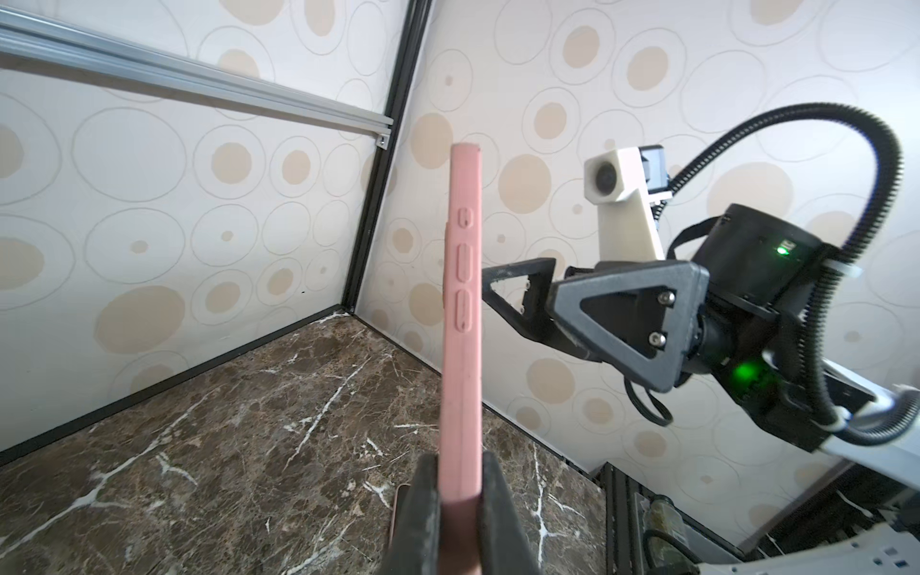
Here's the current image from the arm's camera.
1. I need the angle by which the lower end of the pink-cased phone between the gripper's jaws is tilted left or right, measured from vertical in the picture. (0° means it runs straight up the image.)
2 degrees left
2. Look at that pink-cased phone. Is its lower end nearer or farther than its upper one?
nearer
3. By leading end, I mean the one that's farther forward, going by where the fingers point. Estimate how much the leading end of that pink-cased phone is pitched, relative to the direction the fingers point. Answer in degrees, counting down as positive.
-42
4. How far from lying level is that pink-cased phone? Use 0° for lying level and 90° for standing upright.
40 degrees
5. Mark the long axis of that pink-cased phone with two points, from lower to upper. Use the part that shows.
(455, 573) and (467, 143)
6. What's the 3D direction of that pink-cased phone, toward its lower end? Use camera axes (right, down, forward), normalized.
[-0.03, 0.93, -0.37]
